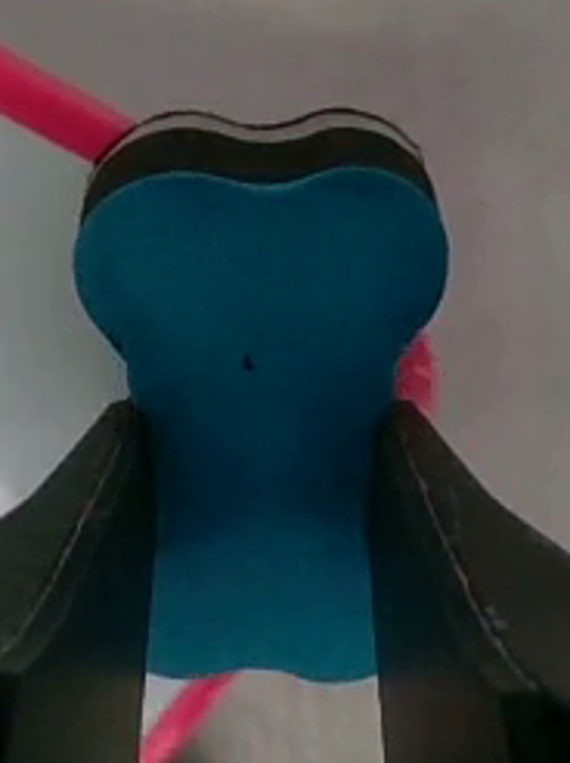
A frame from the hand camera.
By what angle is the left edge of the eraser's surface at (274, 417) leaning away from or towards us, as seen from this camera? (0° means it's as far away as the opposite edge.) towards us by 1°
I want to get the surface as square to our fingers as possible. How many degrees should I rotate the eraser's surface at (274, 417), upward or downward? turn it downward by 31°
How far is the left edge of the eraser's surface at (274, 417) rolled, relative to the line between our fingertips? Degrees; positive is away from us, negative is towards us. -1
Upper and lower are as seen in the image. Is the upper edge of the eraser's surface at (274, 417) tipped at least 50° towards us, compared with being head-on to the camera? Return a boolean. false
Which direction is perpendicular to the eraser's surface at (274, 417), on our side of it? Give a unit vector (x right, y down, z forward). x=0.02, y=0.40, z=-0.92
